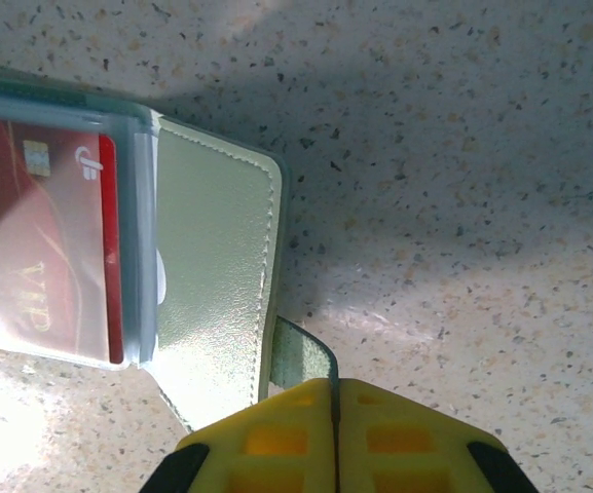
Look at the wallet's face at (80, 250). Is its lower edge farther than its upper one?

yes

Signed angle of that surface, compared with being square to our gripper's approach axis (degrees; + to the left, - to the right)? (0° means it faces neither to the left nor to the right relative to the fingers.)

5

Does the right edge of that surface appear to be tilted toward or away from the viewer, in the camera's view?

toward

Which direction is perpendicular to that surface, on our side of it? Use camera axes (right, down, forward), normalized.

(-0.18, 0.32, -0.93)

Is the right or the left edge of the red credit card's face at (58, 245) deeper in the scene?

left

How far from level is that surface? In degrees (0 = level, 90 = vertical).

2 degrees

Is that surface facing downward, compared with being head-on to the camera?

yes

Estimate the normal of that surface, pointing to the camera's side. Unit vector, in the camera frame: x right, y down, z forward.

(-0.21, 0.32, -0.92)

